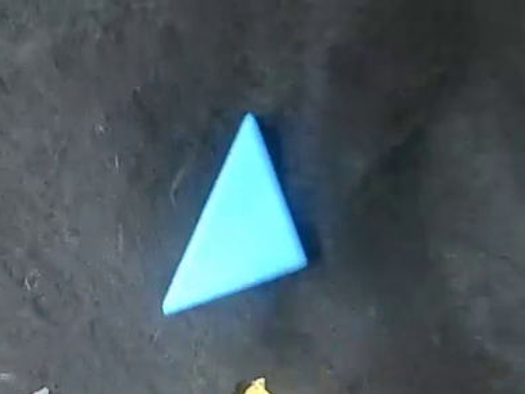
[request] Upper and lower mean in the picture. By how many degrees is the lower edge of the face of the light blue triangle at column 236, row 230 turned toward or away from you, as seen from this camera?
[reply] 10 degrees away.
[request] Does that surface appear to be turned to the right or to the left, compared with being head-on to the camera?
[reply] Left.
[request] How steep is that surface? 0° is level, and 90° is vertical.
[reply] 2 degrees.
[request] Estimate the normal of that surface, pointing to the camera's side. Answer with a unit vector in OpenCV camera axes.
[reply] [-0.15, 0.12, -0.98]
